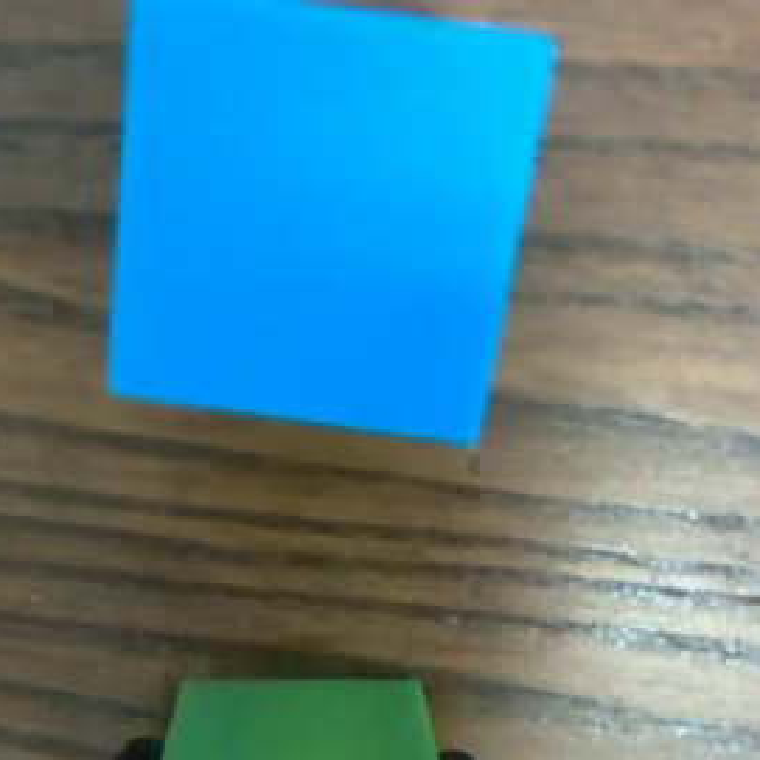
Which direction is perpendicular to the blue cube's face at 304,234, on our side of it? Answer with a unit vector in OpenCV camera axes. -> x=0.02, y=0.12, z=-0.99
